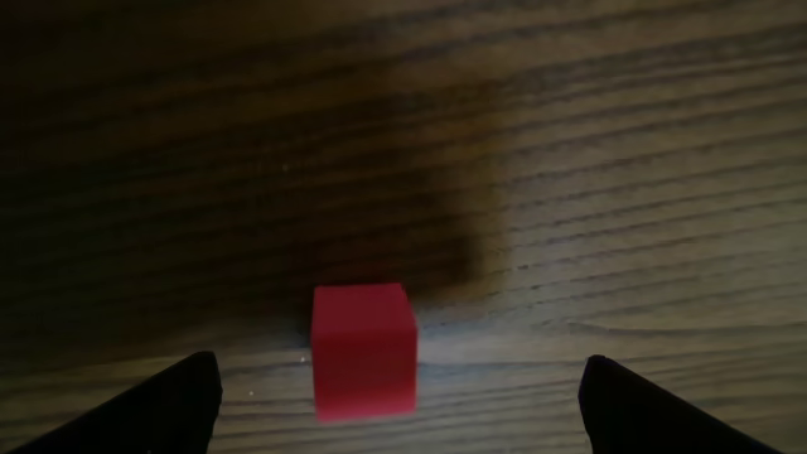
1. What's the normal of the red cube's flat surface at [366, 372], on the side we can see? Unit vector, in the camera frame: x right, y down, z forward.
[0.18, 0.17, -0.97]
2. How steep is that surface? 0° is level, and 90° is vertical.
5 degrees
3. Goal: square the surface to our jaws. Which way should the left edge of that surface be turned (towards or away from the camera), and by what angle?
turn it away from the camera by 10 degrees
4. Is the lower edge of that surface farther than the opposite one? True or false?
true
